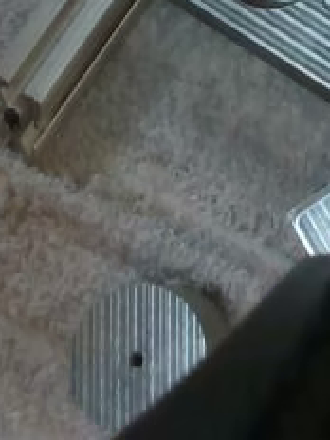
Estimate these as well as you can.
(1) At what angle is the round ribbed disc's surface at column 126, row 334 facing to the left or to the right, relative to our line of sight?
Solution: 25 deg left.
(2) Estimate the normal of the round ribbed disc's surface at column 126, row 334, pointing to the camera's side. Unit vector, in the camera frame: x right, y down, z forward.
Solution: x=-0.39, y=-0.10, z=-0.91
